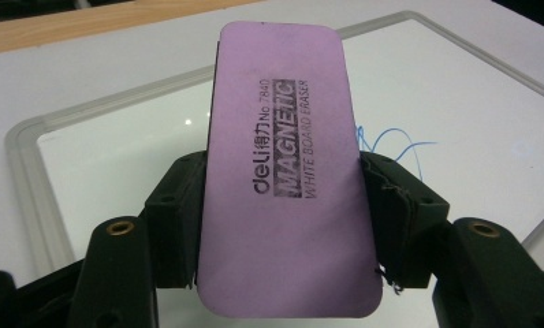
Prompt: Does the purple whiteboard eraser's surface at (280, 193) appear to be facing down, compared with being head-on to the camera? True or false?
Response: false

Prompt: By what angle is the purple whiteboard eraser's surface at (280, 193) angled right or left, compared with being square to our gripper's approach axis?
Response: right by 4 deg

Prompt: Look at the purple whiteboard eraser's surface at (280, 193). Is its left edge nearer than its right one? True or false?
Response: true

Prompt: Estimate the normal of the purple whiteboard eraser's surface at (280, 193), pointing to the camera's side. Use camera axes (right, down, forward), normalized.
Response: (0.11, -0.41, -0.91)

